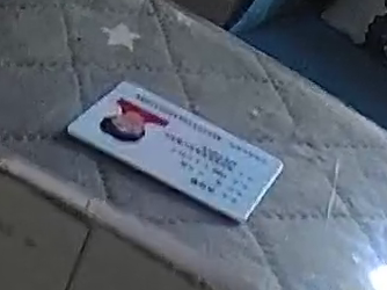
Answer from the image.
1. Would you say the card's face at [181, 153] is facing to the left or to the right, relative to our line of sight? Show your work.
Normal (right, down, forward): [0.36, -0.79, -0.50]
Result: To the right
